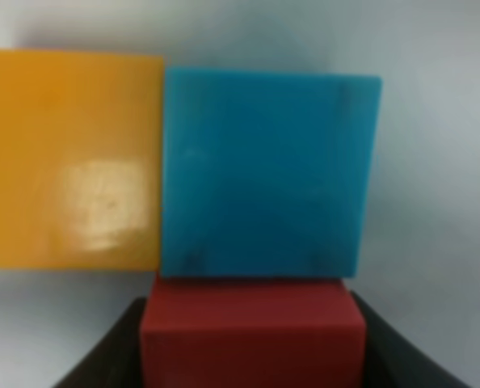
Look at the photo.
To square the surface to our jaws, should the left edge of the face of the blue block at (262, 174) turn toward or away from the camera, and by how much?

turn it away from the camera by 2°

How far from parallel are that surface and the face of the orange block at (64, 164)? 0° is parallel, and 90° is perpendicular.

3°

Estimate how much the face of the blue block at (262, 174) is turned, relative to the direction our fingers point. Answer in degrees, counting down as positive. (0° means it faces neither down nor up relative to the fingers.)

-11

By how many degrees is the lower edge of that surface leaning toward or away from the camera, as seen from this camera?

away by 9°

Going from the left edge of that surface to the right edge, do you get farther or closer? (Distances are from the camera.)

farther

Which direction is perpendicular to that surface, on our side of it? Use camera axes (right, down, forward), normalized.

x=0.10, y=0.20, z=-0.97

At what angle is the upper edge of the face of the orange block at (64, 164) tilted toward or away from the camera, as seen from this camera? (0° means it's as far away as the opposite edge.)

toward by 6°

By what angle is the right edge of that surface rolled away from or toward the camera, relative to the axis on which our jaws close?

away by 3°

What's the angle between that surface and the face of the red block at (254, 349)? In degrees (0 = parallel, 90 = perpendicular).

7°

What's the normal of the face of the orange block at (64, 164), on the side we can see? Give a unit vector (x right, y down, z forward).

x=0.11, y=0.15, z=-0.98

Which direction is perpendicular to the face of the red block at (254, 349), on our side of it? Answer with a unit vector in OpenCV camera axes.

x=0.08, y=0.27, z=-0.96

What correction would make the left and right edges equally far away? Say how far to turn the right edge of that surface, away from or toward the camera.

turn it toward the camera by 7°

